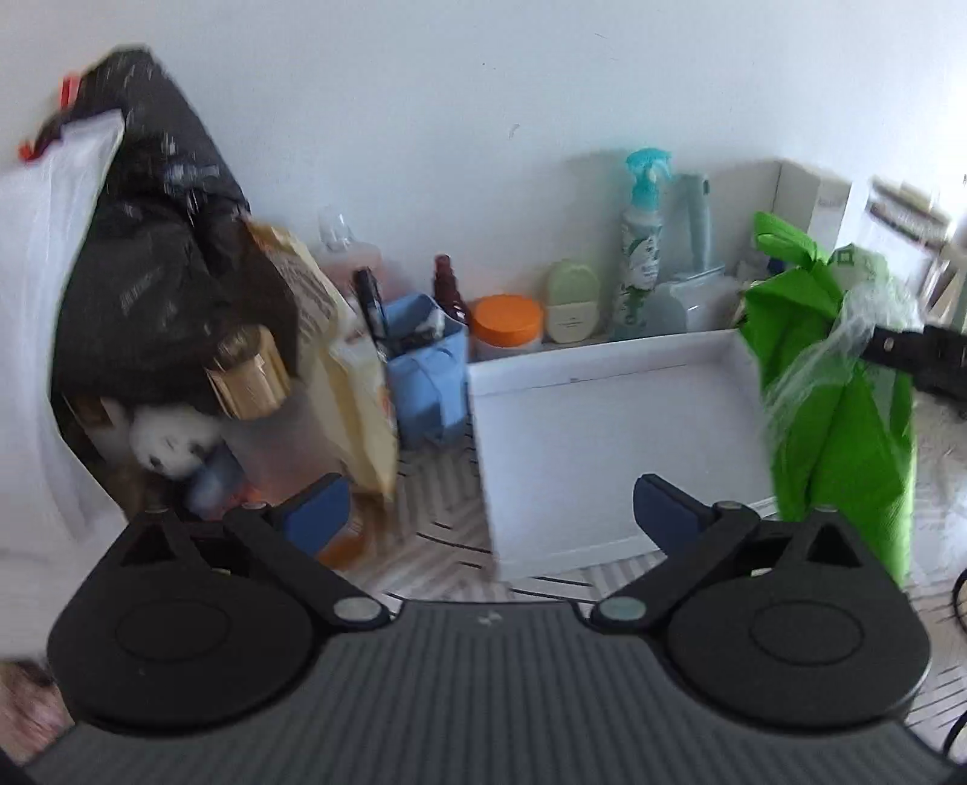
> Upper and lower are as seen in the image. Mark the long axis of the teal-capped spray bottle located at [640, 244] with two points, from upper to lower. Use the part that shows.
[650, 147] and [625, 342]
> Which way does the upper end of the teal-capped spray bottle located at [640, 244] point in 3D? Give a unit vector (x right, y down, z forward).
x=0.02, y=-0.85, z=-0.53
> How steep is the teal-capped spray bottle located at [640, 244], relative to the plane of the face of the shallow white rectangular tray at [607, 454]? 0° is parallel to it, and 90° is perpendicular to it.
72°
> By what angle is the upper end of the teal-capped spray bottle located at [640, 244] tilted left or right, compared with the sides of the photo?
7° right
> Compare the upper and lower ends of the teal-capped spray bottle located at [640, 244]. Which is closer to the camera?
The upper end
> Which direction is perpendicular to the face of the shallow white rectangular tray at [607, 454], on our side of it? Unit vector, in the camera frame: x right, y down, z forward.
x=-0.06, y=-0.65, z=-0.76
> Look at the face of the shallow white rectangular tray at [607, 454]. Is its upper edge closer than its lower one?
No
